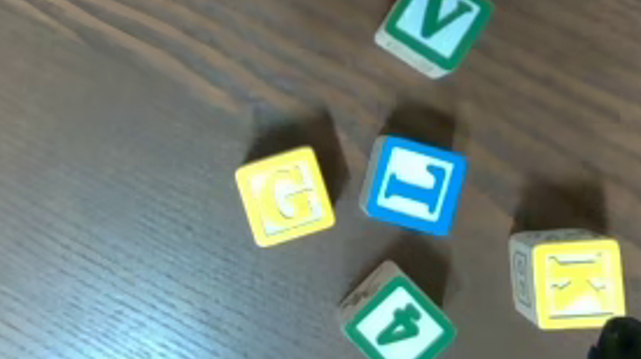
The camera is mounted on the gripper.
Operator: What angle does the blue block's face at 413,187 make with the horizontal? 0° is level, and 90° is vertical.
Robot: 1 deg
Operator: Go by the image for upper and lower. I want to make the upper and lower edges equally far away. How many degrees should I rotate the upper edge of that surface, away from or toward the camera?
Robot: turn it 5 deg away from the camera
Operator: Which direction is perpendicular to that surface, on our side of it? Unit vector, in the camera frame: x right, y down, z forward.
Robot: x=0.06, y=0.08, z=-1.00
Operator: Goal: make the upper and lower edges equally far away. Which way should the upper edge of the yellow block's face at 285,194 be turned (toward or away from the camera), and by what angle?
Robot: turn it 6 deg away from the camera
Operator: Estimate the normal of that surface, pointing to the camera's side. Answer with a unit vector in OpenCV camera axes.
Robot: x=0.03, y=0.09, z=-1.00
